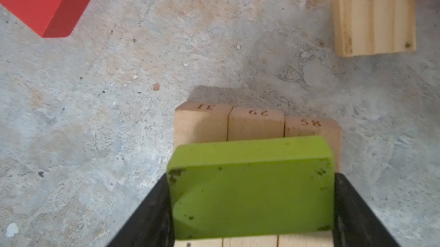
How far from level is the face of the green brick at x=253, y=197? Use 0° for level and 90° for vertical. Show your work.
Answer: Normal (right, down, forward): [-0.13, 0.38, -0.92]
Up: [-0.23, 0.33, -0.92]
Result: 6 degrees
